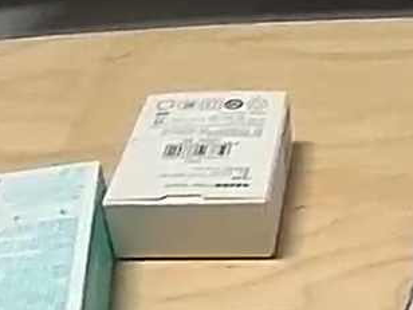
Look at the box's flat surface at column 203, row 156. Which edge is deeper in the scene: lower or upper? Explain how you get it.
Normal (right, down, forward): x=-0.13, y=-0.84, z=-0.53
Result: upper

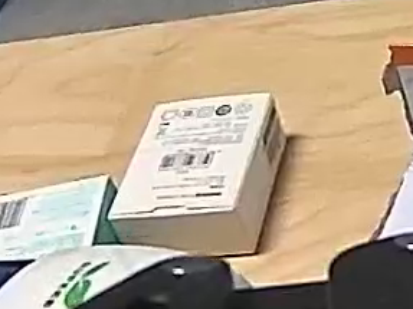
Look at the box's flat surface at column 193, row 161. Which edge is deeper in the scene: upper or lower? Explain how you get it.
Normal (right, down, forward): x=-0.33, y=-0.76, z=-0.56
Result: upper

